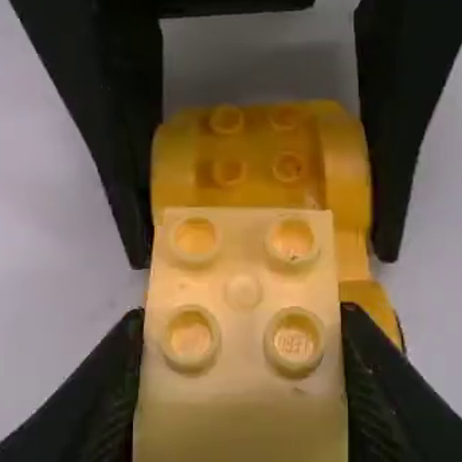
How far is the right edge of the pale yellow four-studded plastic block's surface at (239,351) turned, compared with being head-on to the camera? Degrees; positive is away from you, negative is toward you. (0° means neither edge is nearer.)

-3

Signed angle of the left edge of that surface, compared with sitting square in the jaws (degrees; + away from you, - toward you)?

2

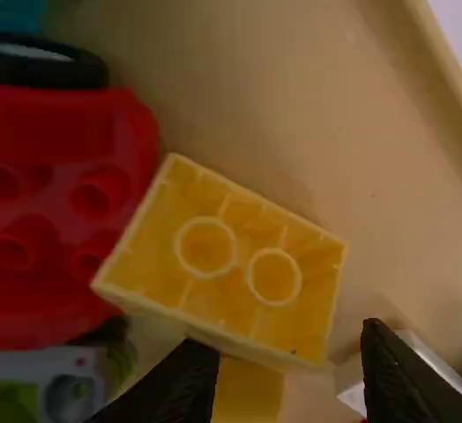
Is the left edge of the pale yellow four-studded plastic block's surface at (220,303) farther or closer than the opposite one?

Closer.

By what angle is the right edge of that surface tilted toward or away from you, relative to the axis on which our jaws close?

25 degrees away.

